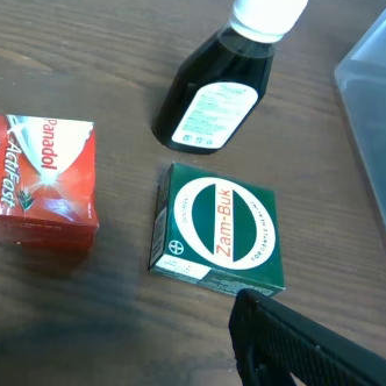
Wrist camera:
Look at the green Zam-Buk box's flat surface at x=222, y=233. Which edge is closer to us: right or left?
the left edge
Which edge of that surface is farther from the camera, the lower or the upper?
the upper edge
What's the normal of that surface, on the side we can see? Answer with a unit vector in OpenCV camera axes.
(0.38, -0.50, -0.77)
